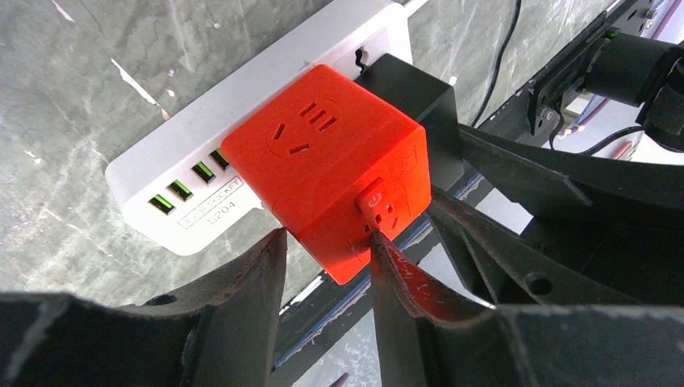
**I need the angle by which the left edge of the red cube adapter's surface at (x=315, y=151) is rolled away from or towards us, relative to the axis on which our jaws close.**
15° away

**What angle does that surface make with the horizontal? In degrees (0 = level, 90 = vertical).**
81°

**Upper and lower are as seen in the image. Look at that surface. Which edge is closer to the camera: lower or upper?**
lower

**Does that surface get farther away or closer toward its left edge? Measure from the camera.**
farther away

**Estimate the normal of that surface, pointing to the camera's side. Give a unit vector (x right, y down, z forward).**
x=-0.25, y=-0.47, z=-0.85

